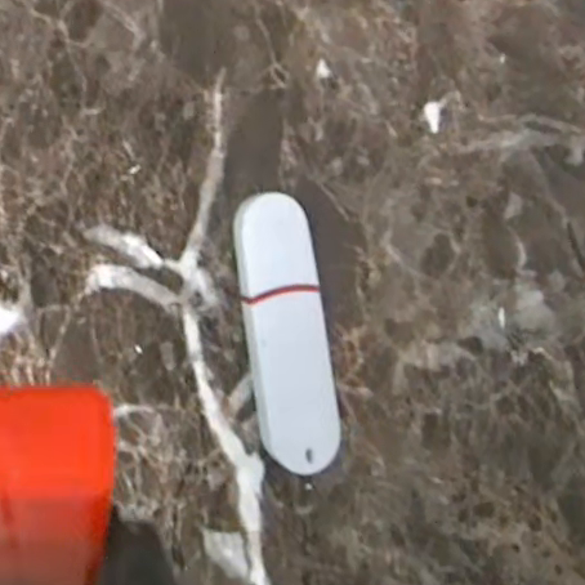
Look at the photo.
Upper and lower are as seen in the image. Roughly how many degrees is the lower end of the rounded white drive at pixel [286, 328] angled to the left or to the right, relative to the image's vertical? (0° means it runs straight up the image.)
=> 7° to the right
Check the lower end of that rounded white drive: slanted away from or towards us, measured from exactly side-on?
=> away from us
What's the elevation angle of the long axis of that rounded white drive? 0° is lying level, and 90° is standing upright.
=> 1°
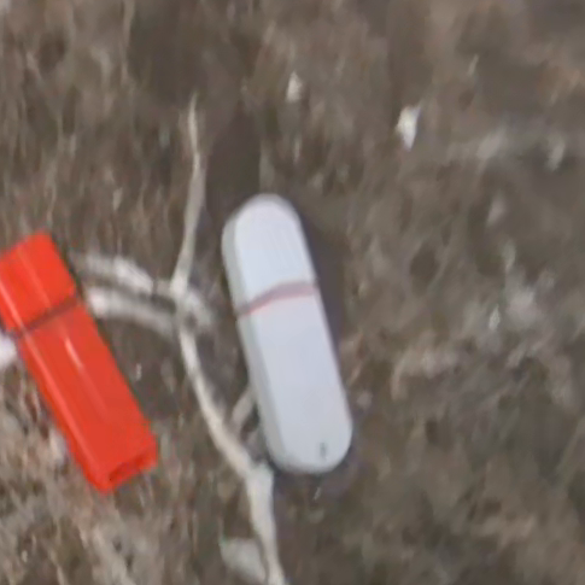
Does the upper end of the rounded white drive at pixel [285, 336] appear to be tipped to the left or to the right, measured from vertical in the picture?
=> to the left
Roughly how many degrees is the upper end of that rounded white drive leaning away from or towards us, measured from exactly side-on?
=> 4° away from us
